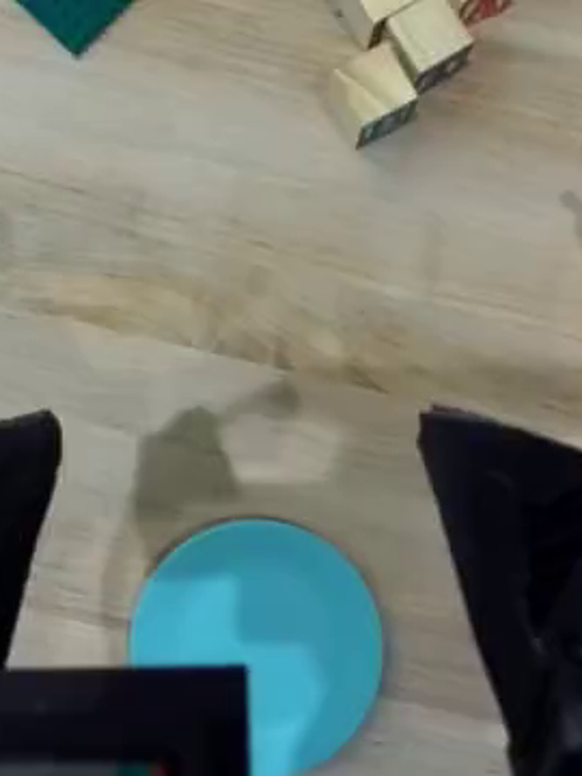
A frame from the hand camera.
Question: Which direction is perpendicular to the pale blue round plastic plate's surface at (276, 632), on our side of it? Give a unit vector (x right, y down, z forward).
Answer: [0.04, -0.06, -1.00]

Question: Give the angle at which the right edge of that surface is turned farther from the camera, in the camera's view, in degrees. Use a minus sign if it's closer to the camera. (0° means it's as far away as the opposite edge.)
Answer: 1

